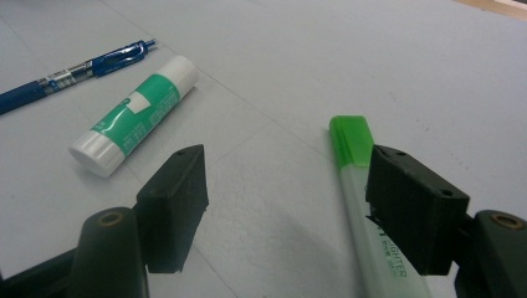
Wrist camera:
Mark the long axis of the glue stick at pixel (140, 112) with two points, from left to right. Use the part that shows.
(84, 166) and (192, 64)

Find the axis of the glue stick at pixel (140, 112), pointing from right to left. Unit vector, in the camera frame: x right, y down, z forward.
(-0.41, 0.71, -0.57)

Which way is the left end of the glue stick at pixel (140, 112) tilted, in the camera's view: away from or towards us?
Towards

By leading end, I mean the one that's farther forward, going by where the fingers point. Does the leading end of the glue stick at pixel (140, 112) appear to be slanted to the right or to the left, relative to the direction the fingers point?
Right

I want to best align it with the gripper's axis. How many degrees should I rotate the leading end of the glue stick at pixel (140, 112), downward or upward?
Turn it 33° down

